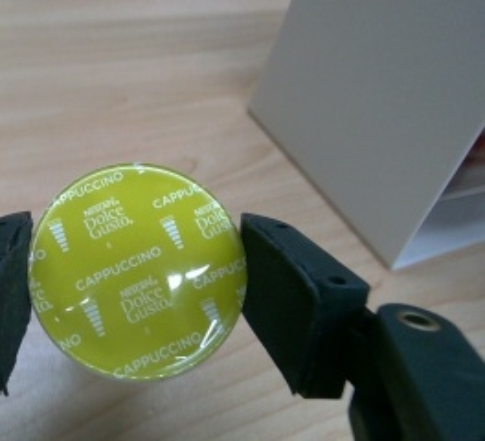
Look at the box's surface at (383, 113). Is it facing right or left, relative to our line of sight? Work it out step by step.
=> Normal (right, down, forward): [-0.80, 0.22, -0.56]
Result: left
